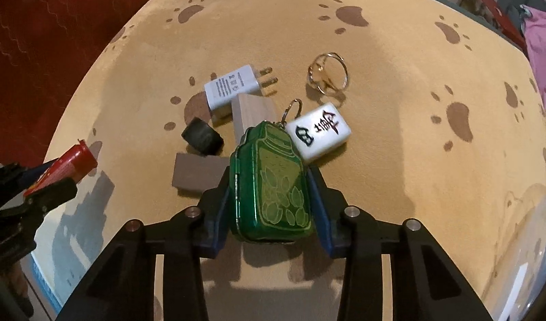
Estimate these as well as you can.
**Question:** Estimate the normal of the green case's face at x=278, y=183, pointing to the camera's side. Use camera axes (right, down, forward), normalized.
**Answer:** [0.56, -0.40, -0.73]

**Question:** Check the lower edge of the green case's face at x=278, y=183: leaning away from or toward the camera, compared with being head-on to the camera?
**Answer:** Toward the camera.

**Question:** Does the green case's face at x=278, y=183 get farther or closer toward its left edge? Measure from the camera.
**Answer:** Closer.

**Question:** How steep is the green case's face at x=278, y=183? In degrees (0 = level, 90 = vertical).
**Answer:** 43°.

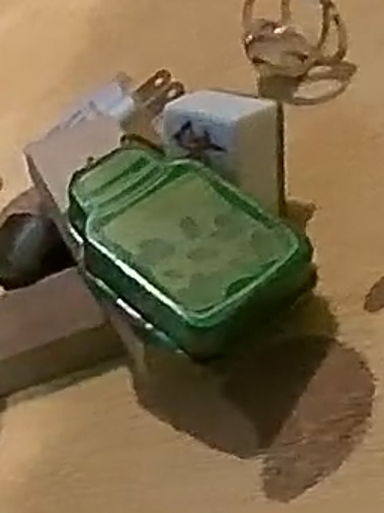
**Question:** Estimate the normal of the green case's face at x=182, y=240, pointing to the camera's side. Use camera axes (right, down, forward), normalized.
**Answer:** [-0.06, -0.65, -0.76]

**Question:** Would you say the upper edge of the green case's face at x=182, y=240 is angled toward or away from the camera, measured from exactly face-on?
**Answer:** Away from the camera.

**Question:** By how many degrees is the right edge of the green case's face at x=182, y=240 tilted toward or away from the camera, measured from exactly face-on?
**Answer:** 5° toward the camera.

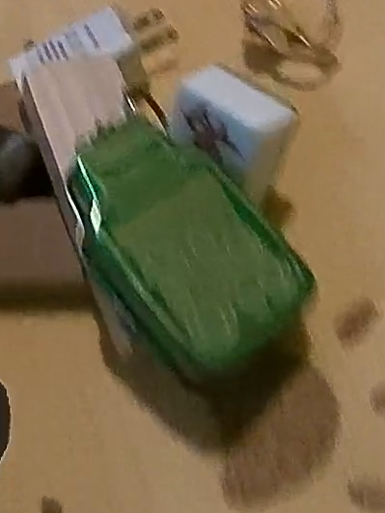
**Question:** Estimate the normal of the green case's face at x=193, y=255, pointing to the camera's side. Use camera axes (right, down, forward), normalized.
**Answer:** [0.22, -0.34, -0.91]

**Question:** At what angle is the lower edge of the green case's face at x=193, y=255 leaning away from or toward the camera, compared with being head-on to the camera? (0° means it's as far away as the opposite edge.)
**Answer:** 21° toward the camera.

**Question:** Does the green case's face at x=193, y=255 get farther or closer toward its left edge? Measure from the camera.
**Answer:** Closer.

